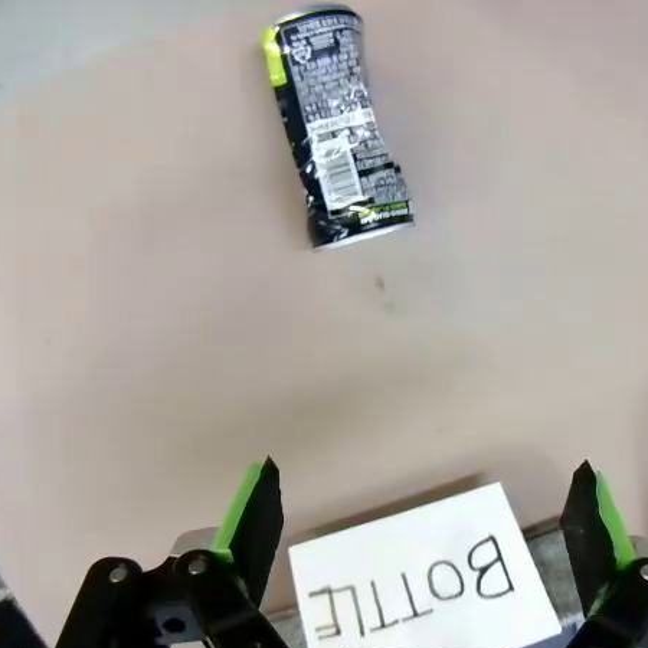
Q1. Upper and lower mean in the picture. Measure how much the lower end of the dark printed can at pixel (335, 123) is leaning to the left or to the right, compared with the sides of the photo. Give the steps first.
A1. Ends: lower (363, 239); upper (307, 8)
Result: right by 14 degrees

